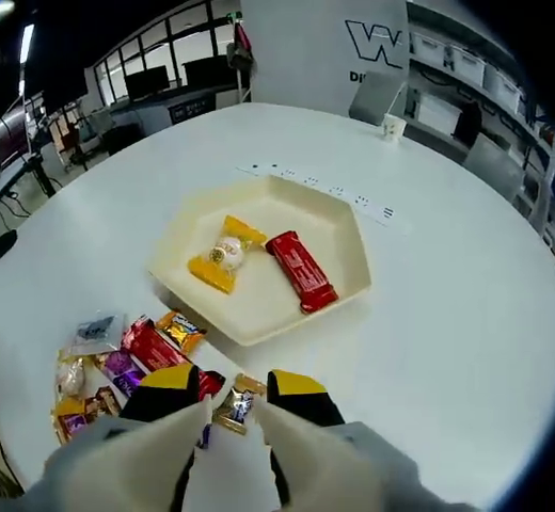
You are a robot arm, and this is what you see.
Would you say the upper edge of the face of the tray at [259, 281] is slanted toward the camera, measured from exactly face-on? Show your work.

Normal (right, down, forward): [0.06, -0.65, -0.76]
Result: no

